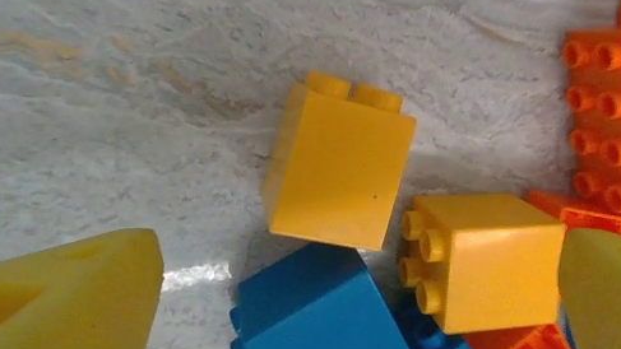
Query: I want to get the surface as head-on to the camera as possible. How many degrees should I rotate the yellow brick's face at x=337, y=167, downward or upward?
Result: Turn it up by 15°.
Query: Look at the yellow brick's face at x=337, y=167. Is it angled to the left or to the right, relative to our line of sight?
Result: Right.
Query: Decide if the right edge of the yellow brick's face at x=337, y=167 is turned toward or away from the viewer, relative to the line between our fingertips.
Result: Away.
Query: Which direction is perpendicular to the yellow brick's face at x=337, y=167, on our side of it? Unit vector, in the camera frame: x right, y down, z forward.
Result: [0.15, 0.26, -0.95]
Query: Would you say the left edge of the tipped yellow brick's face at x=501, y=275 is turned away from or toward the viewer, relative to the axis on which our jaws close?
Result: Toward.
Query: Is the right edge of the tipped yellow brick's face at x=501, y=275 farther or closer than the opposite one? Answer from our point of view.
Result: Farther.
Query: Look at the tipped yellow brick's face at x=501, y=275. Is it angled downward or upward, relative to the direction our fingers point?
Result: Up.
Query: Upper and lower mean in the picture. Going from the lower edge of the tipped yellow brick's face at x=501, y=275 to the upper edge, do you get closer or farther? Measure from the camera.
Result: Closer.
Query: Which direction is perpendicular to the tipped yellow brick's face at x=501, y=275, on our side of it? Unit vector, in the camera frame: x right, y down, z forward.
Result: [0.14, 0.28, -0.95]
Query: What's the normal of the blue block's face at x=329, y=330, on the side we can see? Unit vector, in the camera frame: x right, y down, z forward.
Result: [0.15, 0.26, -0.95]
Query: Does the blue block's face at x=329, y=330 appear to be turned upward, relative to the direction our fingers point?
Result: Yes.
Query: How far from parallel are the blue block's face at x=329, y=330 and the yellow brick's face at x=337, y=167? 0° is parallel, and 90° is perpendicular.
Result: 0°.
